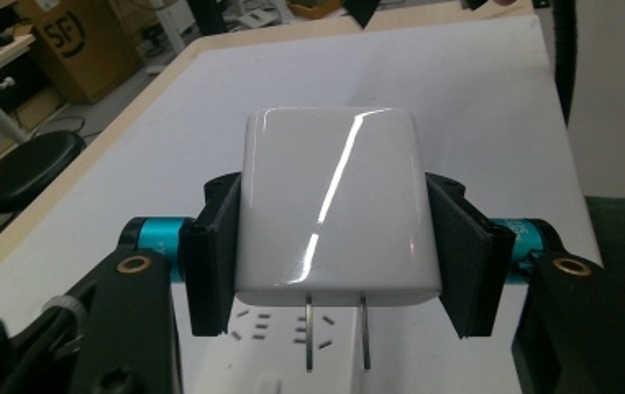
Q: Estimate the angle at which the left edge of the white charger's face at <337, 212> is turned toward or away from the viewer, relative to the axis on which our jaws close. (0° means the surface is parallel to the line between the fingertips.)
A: 3° away from the viewer
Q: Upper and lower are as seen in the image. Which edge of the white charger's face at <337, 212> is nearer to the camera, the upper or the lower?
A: the lower edge
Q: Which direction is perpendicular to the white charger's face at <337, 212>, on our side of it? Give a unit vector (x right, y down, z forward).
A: x=-0.01, y=-0.39, z=-0.92
